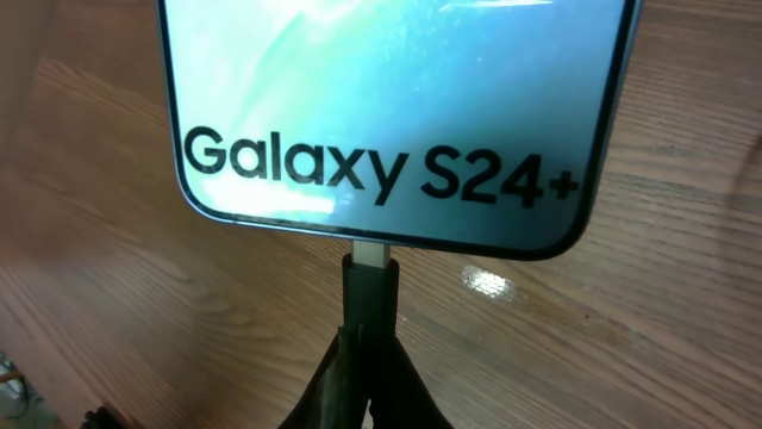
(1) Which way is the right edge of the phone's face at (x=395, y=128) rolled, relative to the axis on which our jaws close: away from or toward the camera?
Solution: Toward.
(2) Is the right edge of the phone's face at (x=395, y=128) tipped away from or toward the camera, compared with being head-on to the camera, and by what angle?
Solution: Toward by 8 degrees.
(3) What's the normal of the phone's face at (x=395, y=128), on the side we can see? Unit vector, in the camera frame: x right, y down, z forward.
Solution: (-0.17, 0.33, -0.93)
